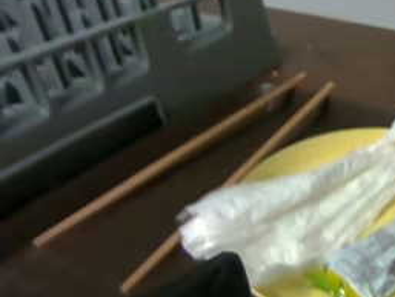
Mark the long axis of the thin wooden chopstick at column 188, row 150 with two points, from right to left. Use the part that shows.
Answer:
column 307, row 78 and column 33, row 244
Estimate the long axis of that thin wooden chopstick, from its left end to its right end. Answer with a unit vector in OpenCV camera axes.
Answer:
[0.75, -0.52, 0.42]
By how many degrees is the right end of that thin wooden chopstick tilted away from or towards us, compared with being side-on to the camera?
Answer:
Away by 26°
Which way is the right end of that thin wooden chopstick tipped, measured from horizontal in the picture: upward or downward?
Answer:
Up
